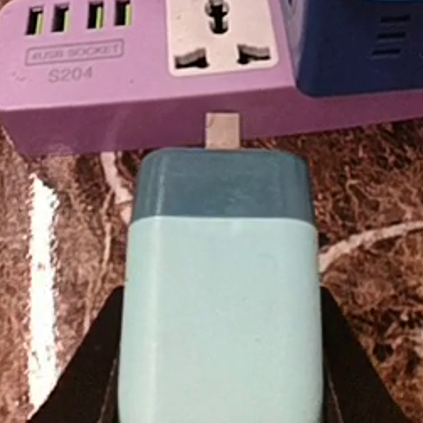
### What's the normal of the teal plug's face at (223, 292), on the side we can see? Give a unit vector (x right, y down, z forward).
(0.00, -0.43, -0.90)

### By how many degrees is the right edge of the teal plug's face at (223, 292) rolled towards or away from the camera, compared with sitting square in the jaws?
Away by 1 degree

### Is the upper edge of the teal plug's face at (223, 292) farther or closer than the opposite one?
Farther

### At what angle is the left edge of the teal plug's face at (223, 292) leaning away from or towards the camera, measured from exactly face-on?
Towards by 1 degree

